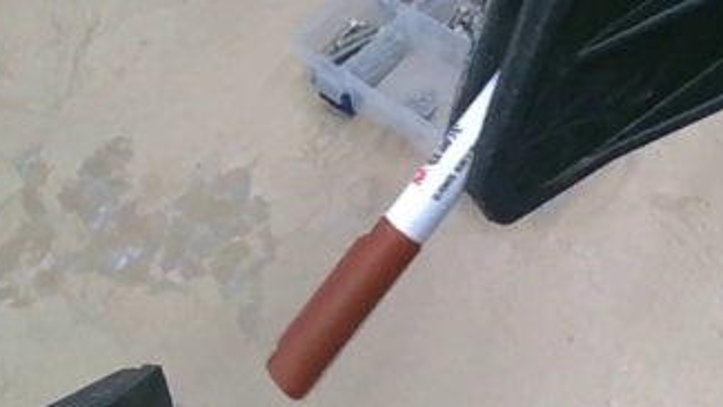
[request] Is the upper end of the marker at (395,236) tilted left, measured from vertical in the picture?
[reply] No.
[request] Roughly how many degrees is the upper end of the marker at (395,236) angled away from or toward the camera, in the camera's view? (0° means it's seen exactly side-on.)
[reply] 8° toward.
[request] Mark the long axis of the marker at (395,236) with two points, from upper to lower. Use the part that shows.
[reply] (508,87) and (279,388)
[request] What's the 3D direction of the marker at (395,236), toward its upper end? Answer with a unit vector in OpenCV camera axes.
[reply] x=0.60, y=-0.79, z=-0.13
